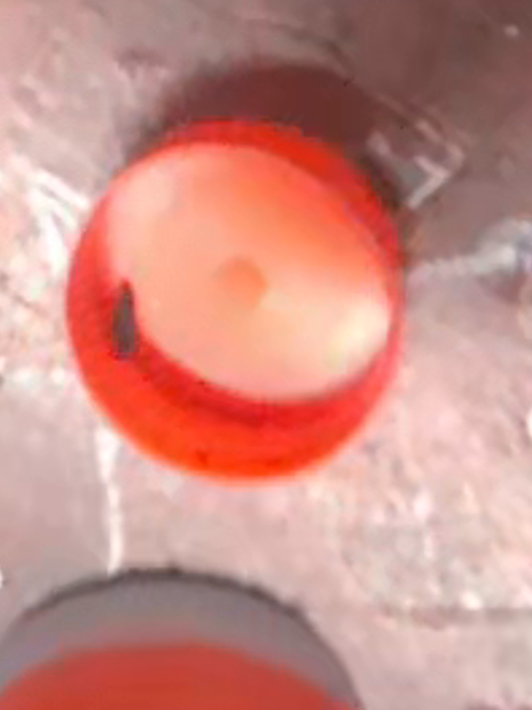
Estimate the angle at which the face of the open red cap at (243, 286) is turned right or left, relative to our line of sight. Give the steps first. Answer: Normal (right, down, forward): [-0.22, 0.41, -0.89]
Result: left by 14°
